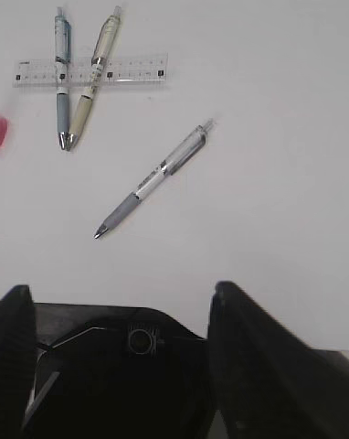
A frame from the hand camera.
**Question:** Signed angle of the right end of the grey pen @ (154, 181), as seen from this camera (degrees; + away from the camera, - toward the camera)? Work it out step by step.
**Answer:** Ends: right (215, 122); left (95, 237)
Axis, left to right (right, down, forward): [0.72, -0.69, -0.07]
Result: -2

